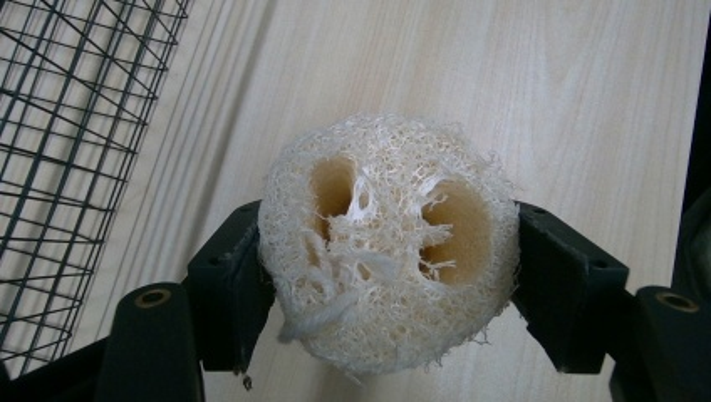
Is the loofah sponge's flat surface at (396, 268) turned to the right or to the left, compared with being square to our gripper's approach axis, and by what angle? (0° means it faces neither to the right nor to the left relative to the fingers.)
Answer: Right by 6 deg.
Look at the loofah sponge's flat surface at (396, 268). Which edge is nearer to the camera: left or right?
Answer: Left.
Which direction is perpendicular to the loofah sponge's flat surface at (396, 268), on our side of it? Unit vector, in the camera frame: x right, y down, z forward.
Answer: x=0.10, y=-0.24, z=-0.97
